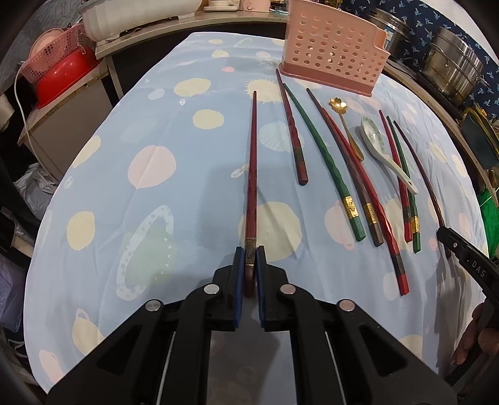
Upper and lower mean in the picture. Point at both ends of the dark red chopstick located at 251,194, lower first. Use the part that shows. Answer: 248,297 and 255,91
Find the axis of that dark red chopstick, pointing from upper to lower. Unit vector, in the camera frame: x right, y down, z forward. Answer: [-0.03, 0.86, -0.51]
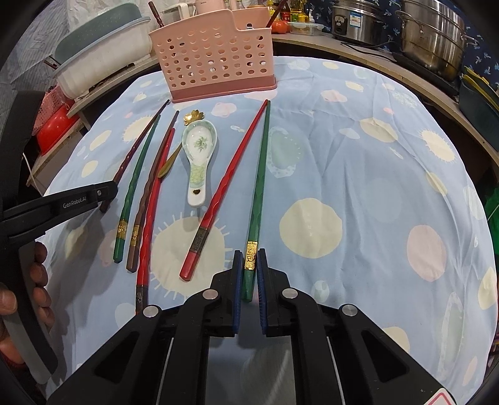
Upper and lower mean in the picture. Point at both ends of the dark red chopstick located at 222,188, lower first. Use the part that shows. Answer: 183,279 and 266,100
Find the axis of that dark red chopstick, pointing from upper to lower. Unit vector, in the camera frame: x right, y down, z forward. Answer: [-0.28, 0.81, -0.52]
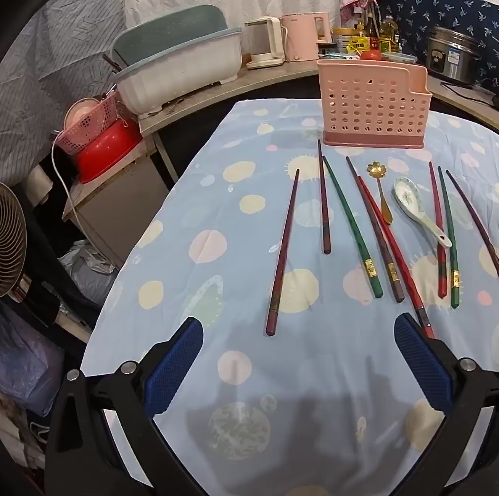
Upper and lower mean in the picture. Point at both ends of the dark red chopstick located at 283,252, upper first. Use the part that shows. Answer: 298,169 and 269,335
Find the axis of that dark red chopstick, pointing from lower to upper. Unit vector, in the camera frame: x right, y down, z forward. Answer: [0.22, -0.78, 0.58]
